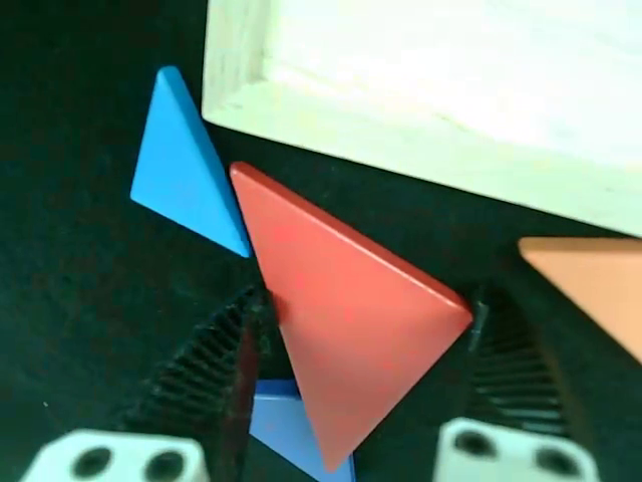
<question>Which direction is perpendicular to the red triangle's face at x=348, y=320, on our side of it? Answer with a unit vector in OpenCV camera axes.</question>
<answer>x=-0.32, y=0.47, z=-0.82</answer>
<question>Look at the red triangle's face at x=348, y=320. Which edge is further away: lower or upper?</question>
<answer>lower</answer>
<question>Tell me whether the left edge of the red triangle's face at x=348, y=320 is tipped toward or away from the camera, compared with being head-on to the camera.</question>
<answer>away</answer>
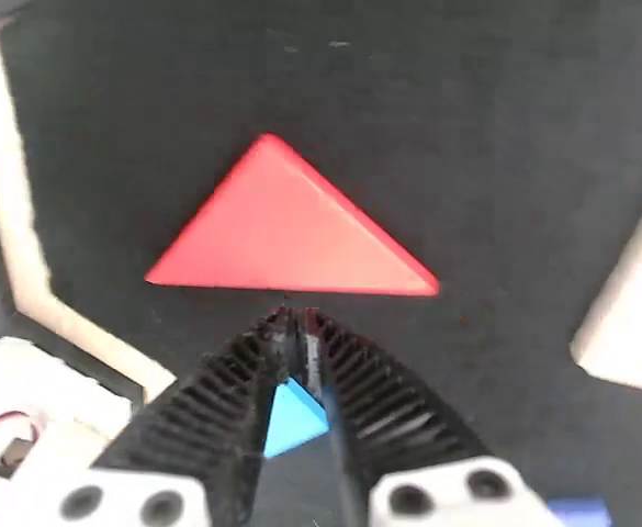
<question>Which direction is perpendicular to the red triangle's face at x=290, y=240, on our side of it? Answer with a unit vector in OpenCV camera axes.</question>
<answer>x=-0.17, y=0.55, z=-0.81</answer>
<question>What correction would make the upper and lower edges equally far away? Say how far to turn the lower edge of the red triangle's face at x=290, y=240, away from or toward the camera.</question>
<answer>turn it toward the camera by 32 degrees</answer>
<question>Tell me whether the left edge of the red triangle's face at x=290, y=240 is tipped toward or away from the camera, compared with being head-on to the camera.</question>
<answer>away</answer>
